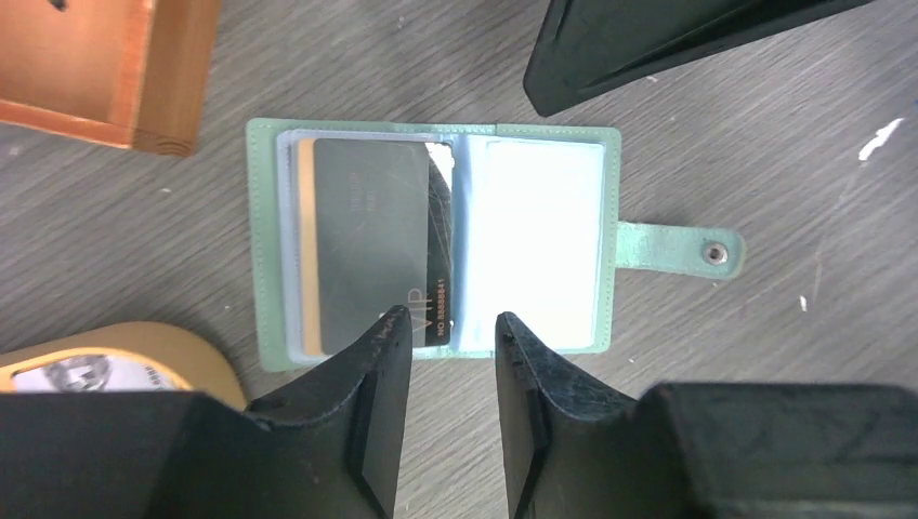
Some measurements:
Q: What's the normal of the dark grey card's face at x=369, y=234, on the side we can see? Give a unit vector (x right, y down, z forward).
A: [0.30, 0.19, -0.94]
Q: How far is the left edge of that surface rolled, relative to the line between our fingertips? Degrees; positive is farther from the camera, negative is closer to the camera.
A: -17
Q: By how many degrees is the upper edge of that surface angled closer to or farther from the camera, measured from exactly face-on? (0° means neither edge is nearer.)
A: 8° closer.
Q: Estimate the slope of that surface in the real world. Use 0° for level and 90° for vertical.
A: 9°.
